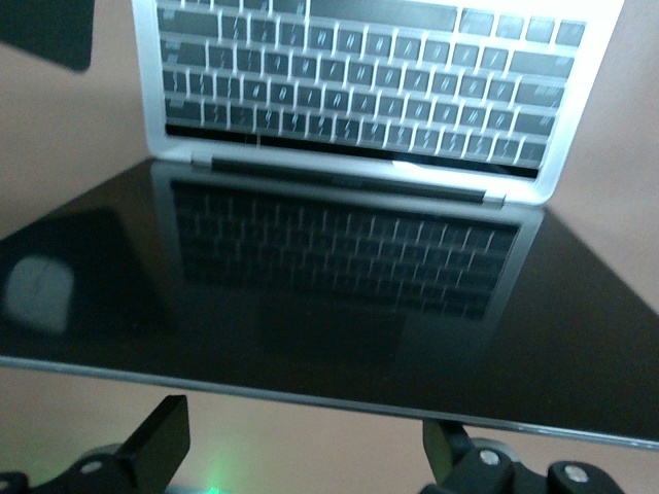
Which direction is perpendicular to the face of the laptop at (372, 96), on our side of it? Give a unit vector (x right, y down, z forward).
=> [-0.08, 0.42, -0.90]
